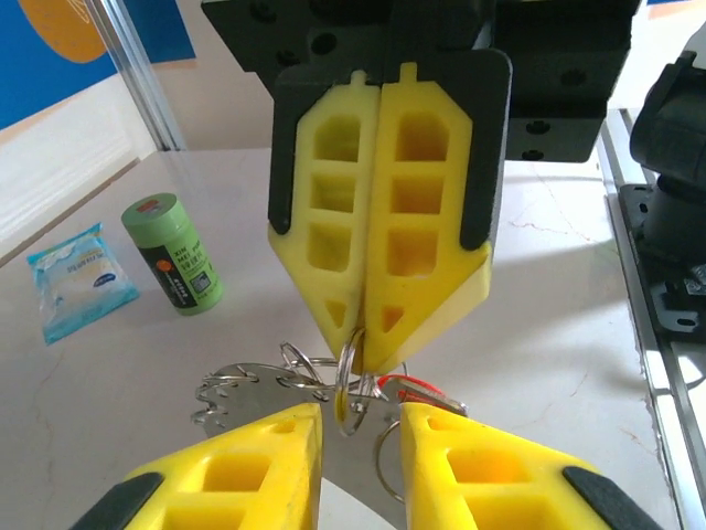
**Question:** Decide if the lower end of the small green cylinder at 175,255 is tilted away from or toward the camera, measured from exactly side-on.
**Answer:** away from the camera

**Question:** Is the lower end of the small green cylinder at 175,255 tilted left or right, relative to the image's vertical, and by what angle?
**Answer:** 31 degrees right

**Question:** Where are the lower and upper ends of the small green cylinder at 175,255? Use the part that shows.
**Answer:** 207,309 and 141,198

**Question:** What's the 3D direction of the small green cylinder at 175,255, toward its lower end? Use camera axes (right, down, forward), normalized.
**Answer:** (0.23, 0.77, 0.60)

